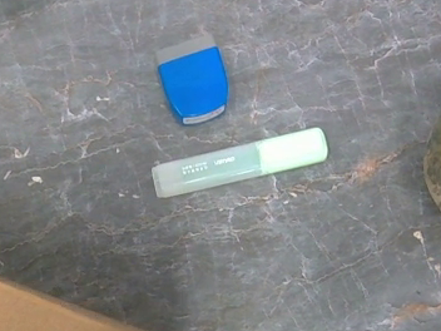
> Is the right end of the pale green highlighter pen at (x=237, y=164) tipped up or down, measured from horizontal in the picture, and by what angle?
up by 13°
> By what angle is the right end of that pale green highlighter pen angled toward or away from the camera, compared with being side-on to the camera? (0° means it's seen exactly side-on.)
away from the camera by 6°
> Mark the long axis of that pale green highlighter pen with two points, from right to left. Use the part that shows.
(x=327, y=143) and (x=154, y=183)
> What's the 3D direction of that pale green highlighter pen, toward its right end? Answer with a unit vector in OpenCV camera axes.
(0.98, -0.21, 0.08)
